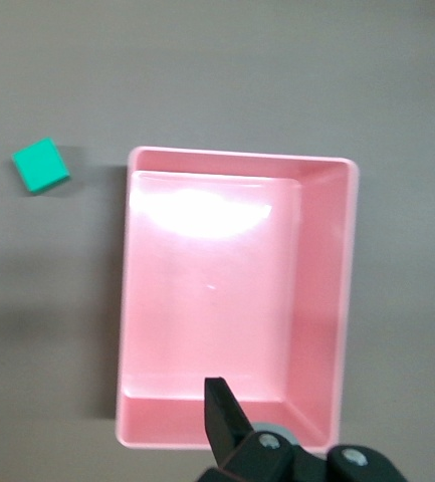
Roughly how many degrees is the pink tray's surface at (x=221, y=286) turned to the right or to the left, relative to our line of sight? 17 deg right.
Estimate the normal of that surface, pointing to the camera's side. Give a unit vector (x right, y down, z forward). (0.28, 0.05, -0.96)
